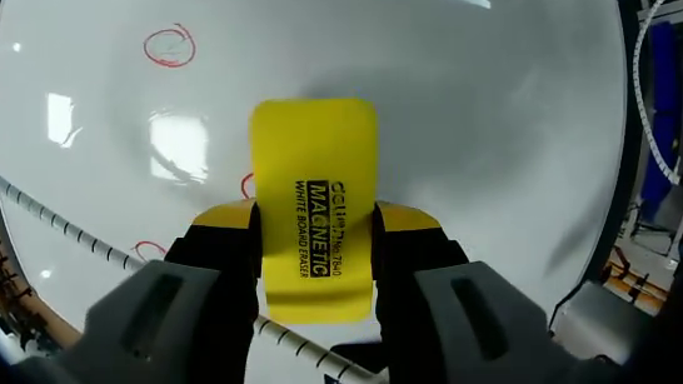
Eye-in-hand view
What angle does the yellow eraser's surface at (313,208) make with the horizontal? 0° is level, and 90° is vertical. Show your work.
Normal (right, down, forward): x=0.09, y=0.28, z=-0.96
Up: x=0.11, y=0.34, z=-0.93
Result: 4°
